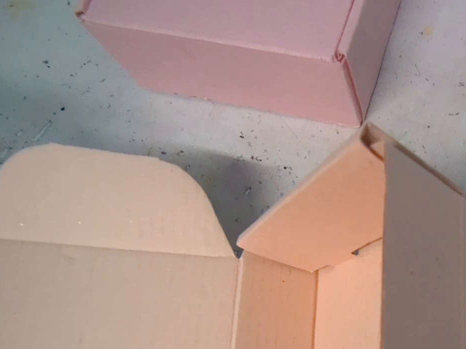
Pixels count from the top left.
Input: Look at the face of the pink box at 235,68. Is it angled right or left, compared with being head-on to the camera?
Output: left
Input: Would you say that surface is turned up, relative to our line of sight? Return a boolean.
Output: false
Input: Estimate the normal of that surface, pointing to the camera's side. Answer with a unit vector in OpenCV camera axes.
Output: x=-0.40, y=0.84, z=-0.37
